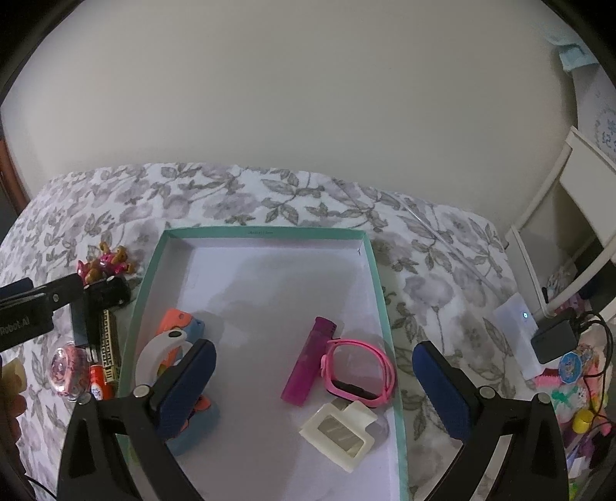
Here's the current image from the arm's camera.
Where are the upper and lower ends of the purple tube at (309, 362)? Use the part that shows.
(327, 319) and (290, 403)
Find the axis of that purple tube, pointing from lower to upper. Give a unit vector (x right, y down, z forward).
[0.39, -0.71, 0.58]
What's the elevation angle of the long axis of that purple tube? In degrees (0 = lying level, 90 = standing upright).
2 deg
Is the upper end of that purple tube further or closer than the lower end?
further
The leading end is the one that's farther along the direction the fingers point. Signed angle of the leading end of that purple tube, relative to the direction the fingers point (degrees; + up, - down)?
41
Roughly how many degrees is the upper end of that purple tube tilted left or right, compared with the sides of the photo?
24 deg right
